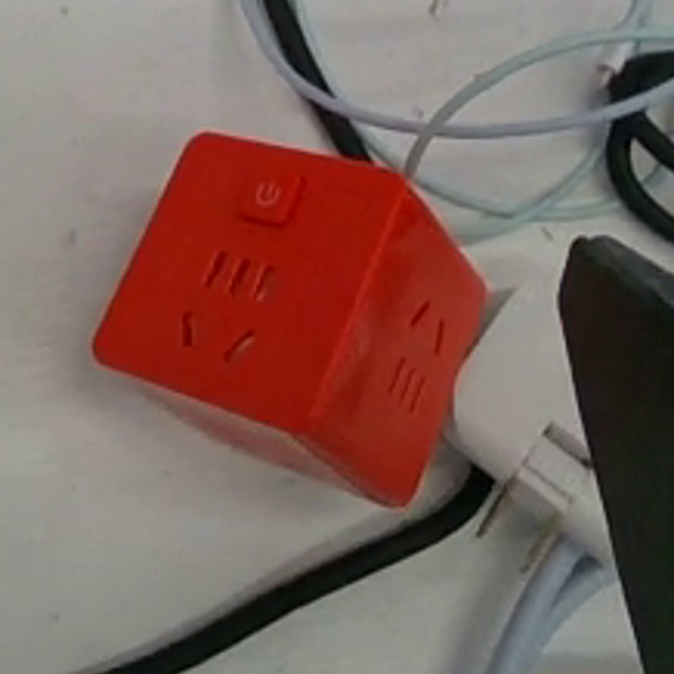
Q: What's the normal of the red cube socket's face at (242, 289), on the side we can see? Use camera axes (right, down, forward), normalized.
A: [-0.37, -0.33, -0.87]
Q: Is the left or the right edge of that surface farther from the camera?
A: left
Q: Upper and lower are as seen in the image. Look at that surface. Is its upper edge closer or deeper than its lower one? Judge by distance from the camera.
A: deeper
